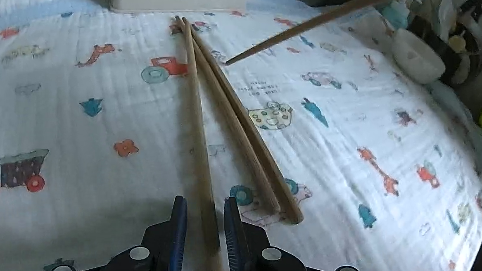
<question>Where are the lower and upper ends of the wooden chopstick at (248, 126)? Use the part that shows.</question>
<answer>(298, 223) and (193, 31)</answer>
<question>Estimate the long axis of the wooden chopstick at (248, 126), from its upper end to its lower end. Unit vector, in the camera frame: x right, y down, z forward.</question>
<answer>(0.39, 0.76, -0.51)</answer>
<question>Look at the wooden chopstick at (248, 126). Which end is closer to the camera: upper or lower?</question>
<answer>lower</answer>
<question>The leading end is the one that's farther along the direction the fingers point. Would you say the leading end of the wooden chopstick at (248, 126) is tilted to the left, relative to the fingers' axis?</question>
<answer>yes</answer>
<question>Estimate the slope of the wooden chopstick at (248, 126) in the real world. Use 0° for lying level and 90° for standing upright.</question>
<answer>1 degree</answer>
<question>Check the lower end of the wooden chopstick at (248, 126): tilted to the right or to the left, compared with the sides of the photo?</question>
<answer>right</answer>
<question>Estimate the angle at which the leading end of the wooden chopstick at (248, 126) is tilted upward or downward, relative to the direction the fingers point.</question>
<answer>up by 39 degrees</answer>
